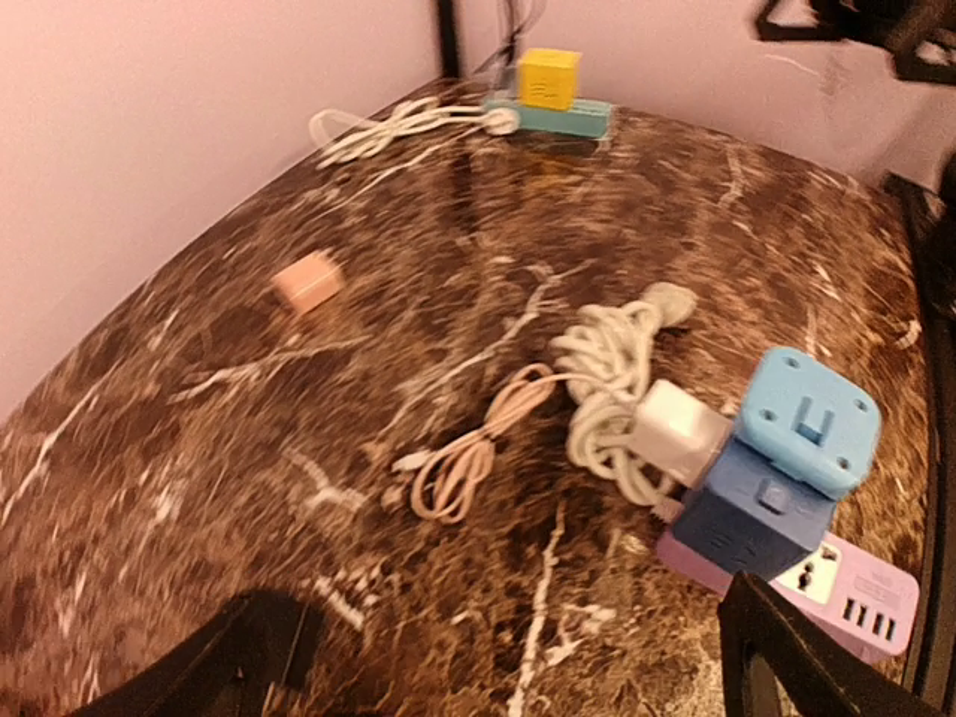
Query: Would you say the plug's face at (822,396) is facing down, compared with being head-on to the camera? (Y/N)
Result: N
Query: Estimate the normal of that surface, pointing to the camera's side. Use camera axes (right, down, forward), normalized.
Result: (-0.07, -0.63, -0.78)
